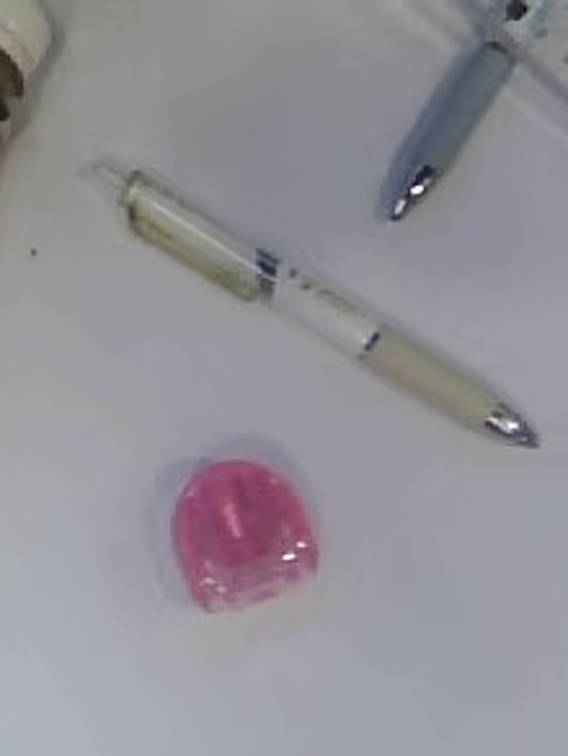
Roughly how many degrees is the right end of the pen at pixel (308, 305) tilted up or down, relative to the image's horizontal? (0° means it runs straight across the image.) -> Down by 30 degrees.
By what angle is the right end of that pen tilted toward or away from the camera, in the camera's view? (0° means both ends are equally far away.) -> 0 degrees.
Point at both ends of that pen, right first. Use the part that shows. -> (540, 441) and (87, 174)
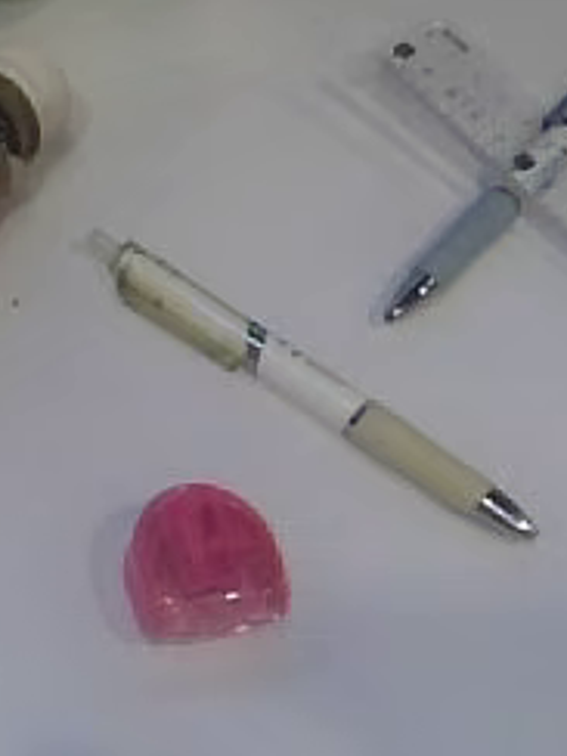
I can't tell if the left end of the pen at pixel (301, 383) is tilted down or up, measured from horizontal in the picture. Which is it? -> Up.
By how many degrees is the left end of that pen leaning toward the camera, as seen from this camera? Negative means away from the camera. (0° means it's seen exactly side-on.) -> -11
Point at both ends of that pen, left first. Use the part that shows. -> (85, 242) and (535, 536)
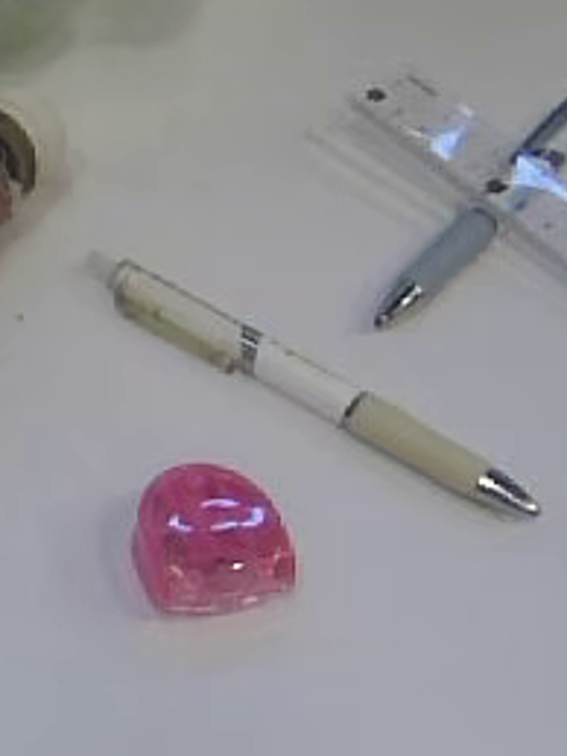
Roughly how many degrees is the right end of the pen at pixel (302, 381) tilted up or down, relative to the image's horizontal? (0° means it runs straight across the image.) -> Down by 29 degrees.
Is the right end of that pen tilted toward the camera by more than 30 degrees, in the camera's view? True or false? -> False.
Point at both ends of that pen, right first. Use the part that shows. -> (539, 512) and (87, 263)
